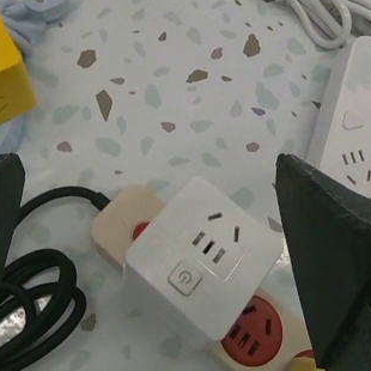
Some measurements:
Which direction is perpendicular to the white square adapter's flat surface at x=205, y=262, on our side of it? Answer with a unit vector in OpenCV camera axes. x=0.16, y=-0.34, z=-0.93
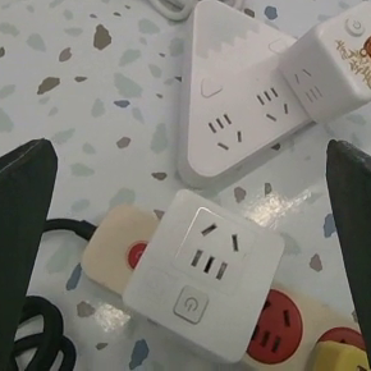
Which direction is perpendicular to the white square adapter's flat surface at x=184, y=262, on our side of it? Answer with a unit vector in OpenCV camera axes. x=0.36, y=-0.36, z=-0.86
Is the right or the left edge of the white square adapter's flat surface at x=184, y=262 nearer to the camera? The left edge
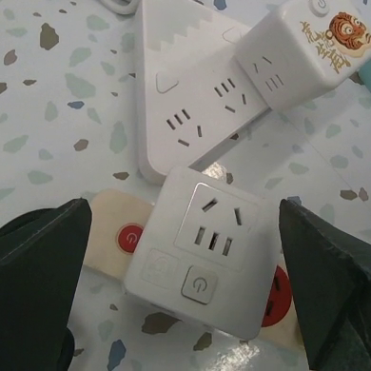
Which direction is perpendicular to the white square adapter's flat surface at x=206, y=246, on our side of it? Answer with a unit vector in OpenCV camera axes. x=0.14, y=-0.30, z=-0.94
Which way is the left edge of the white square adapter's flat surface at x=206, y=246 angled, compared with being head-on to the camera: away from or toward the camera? Toward the camera
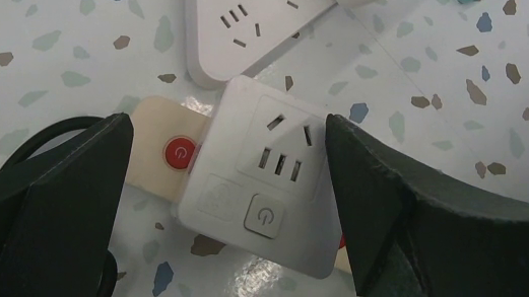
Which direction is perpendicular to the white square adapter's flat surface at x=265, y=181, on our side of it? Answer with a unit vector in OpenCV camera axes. x=0.24, y=-0.03, z=-0.97
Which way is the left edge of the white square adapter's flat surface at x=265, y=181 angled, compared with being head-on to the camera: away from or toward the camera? Toward the camera
